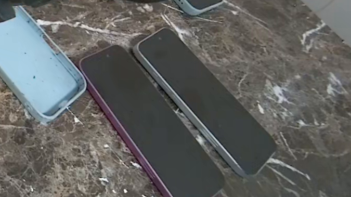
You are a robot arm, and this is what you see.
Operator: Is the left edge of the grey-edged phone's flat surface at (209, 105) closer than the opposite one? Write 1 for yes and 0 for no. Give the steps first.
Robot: Normal (right, down, forward): x=0.70, y=-0.42, z=-0.58
Result: 1
